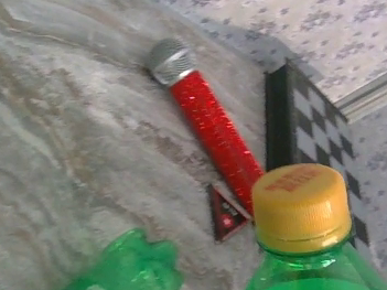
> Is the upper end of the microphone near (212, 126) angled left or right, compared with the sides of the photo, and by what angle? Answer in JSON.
{"direction": "left", "degrees": 32}
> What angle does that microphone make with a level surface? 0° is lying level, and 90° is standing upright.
3 degrees
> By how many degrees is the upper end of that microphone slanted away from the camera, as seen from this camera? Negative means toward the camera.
-5
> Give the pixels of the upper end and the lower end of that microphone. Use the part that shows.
(159, 42) and (263, 207)
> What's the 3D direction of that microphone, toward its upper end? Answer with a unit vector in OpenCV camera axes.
x=-0.54, y=-0.84, z=-0.10
